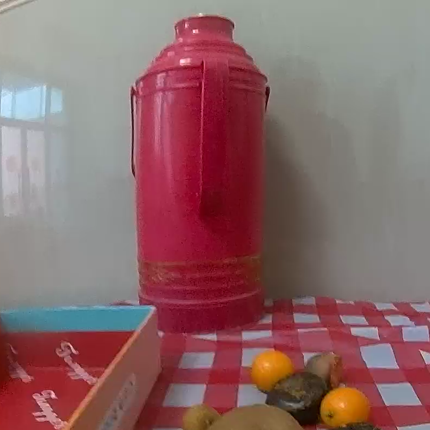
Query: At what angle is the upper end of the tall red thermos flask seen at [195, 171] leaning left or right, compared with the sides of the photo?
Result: 0°.
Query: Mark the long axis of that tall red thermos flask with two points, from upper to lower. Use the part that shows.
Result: [201, 16] and [200, 331]
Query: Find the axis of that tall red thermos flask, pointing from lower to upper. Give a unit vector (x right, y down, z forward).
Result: [-0.02, -0.99, -0.10]
